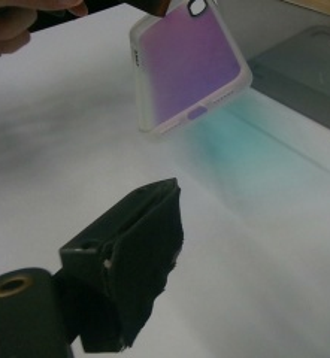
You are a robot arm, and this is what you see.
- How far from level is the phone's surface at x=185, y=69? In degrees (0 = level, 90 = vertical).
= 23 deg.
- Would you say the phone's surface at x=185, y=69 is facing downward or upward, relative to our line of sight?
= Up.
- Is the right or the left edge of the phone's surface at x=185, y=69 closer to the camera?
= Right.
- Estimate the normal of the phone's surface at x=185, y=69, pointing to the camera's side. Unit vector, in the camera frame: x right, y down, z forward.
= [-0.65, -0.51, -0.56]
